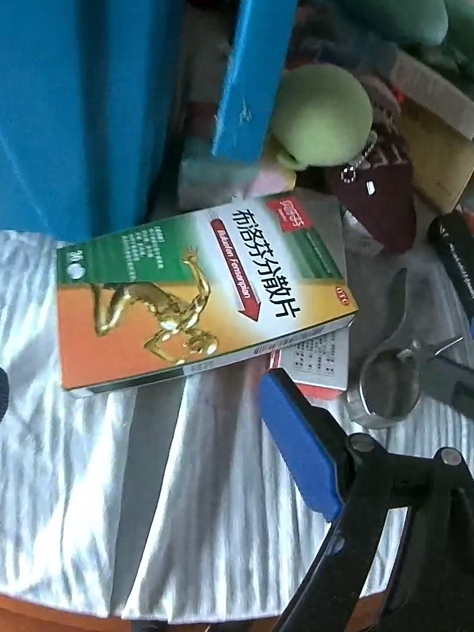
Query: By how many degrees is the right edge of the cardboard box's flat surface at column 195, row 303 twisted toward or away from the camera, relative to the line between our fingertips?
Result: Toward the camera by 12 degrees
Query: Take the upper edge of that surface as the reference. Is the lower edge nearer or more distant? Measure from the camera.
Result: Nearer
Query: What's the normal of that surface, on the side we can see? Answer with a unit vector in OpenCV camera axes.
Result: x=0.06, y=-0.42, z=-0.90
